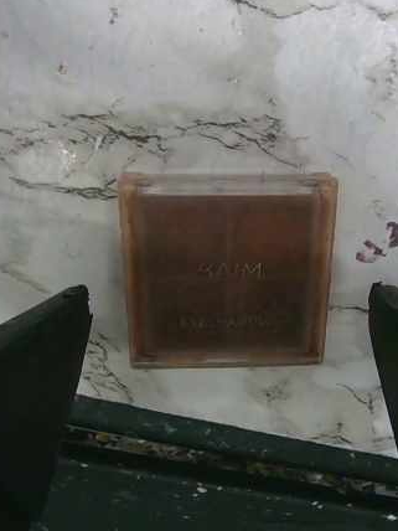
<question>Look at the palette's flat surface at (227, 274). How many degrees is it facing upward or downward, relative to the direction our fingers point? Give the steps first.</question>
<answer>Normal (right, down, forward): [-0.01, 0.38, -0.93]
Fingers: [0.06, -0.80, 0.60]
Result: 31 degrees upward</answer>
